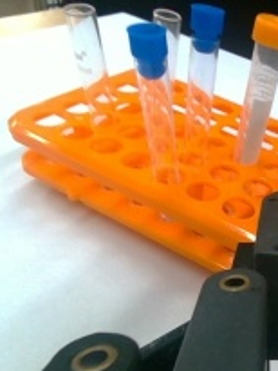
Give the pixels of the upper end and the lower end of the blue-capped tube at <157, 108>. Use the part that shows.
<145, 24> and <168, 184>

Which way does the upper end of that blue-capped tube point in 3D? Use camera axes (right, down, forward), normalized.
x=-0.15, y=-0.76, z=-0.63

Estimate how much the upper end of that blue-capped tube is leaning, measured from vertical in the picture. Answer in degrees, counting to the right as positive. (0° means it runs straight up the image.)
-8

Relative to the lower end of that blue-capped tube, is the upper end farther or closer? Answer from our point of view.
Closer.

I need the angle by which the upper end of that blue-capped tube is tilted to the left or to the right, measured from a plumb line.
To the left by 6°.

